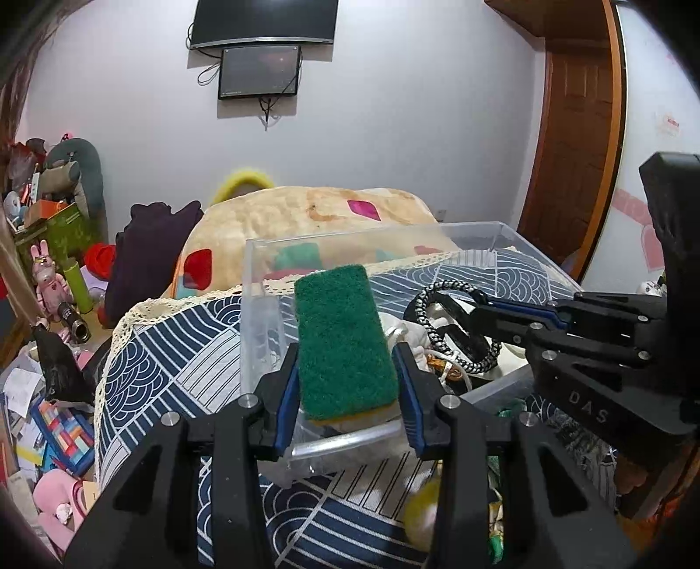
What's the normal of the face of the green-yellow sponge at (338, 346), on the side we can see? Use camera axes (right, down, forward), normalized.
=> (-0.09, -0.49, -0.87)
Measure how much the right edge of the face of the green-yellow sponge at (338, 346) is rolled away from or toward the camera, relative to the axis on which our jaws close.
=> 6° toward the camera.
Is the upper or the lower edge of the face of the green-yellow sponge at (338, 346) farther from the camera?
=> The upper edge.
